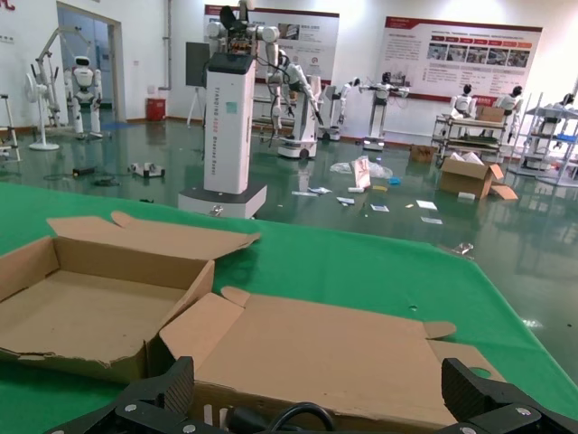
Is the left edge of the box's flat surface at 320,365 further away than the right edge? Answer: no
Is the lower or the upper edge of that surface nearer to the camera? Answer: lower
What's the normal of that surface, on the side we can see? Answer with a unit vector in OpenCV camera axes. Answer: x=0.14, y=-0.98, z=-0.12
